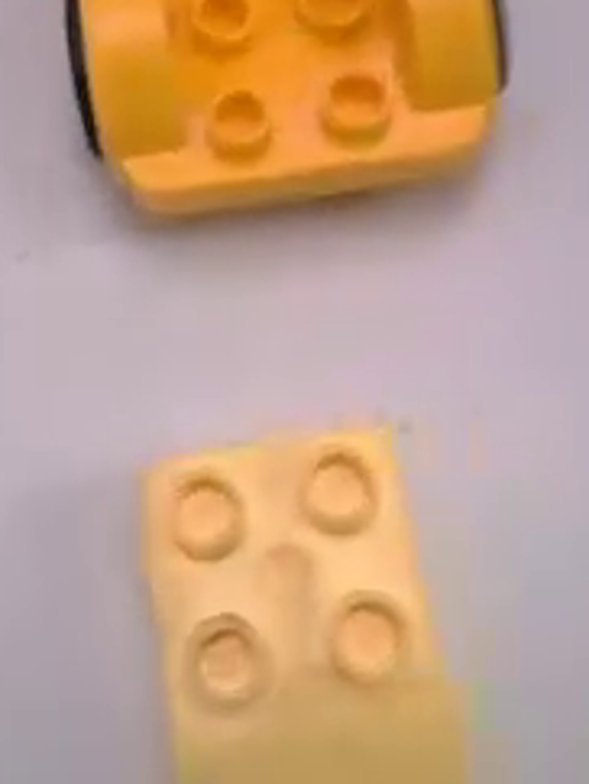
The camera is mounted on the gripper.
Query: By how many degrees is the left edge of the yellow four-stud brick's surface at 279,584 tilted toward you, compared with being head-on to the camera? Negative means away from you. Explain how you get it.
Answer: Normal (right, down, forward): [-0.04, -0.26, -0.96]
Result: -3
